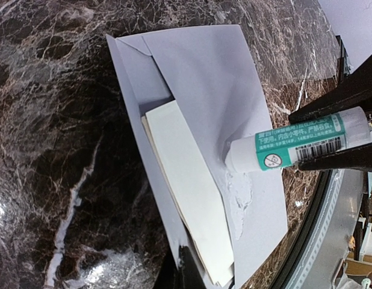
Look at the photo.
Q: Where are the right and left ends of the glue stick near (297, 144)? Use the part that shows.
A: (368, 124) and (225, 162)
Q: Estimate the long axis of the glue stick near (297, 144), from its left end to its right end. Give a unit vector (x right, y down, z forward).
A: (0.78, -0.24, -0.58)
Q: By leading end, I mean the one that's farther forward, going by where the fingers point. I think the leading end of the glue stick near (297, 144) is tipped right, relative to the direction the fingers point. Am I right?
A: No
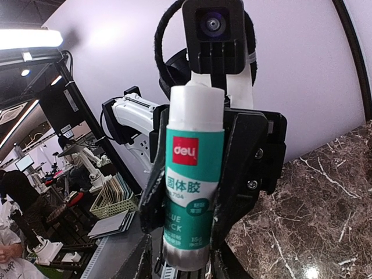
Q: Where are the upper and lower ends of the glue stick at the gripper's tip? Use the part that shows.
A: (198, 84) and (184, 271)
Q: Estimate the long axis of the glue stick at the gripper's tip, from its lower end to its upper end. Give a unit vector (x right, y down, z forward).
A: (0.06, -0.99, -0.10)
